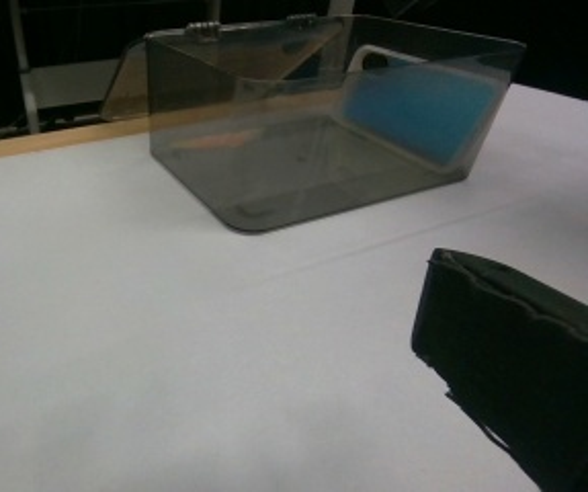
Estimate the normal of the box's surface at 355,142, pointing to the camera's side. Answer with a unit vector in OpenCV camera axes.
x=0.58, y=0.54, z=-0.61

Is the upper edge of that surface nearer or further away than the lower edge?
nearer

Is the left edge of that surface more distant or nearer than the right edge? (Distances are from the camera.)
nearer

